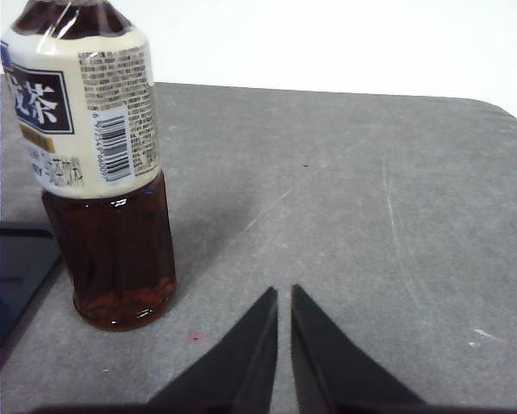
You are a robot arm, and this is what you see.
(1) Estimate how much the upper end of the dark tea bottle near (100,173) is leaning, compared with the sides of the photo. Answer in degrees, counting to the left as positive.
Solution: 12
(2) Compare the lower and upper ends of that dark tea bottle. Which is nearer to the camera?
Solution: upper
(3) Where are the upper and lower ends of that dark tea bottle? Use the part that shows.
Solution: (62,0) and (133,327)
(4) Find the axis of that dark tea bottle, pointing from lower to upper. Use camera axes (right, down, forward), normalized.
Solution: [0.03, -0.83, -0.56]
